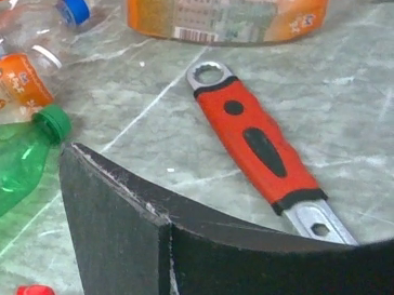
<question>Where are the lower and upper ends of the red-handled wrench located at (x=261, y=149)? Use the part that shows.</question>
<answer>(x=336, y=251) and (x=199, y=62)</answer>
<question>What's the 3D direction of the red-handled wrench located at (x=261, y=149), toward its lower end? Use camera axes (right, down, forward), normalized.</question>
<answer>[0.41, 0.78, -0.48]</answer>
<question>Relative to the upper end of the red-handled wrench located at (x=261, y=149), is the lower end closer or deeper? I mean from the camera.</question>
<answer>Closer</answer>
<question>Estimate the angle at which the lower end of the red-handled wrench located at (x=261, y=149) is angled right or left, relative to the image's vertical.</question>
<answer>Right by 36°</answer>
